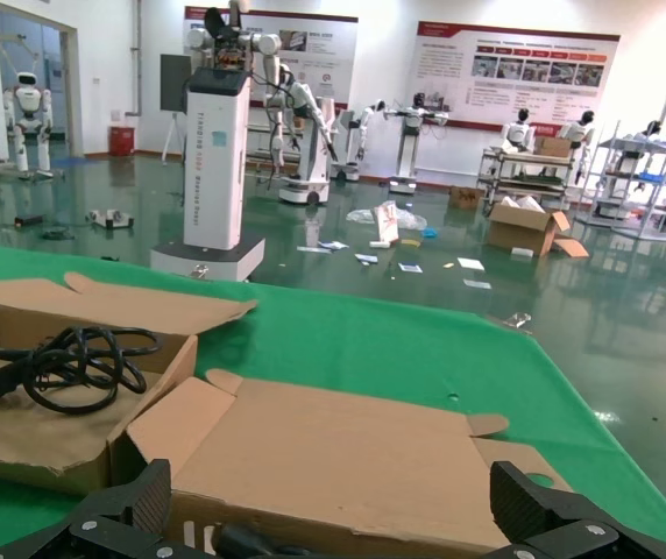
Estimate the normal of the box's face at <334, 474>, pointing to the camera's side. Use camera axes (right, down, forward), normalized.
[0.14, -0.98, -0.11]
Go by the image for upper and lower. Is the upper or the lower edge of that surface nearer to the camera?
The lower edge.
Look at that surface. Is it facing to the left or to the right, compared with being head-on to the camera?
To the right.
